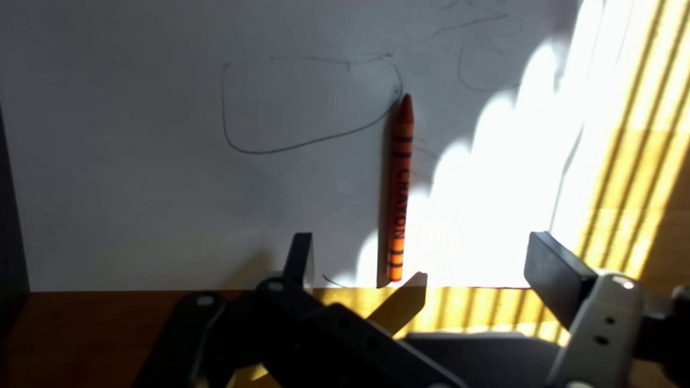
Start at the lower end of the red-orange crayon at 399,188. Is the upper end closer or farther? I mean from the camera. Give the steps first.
Ends: upper 405,93; lower 393,281
Axis, lower to upper (right, down, forward): x=0.01, y=-0.92, z=-0.38
Result: Closer.

